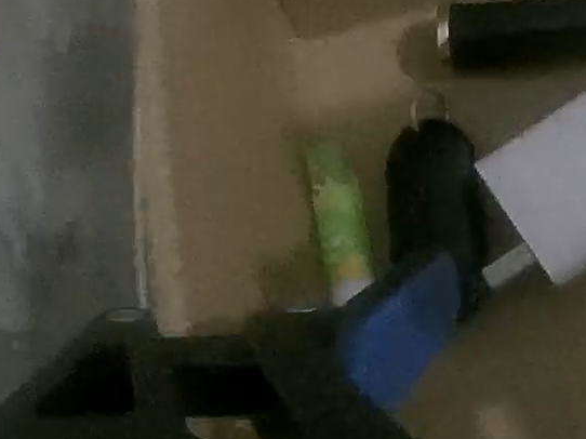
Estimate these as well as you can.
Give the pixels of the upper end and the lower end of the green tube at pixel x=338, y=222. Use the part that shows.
x=323, y=142 and x=356, y=302
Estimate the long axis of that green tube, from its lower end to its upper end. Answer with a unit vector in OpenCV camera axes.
x=-0.16, y=-0.95, z=0.27
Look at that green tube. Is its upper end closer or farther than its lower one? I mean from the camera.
Farther.
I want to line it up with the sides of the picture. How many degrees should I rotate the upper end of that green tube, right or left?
Turn it 11 degrees right.
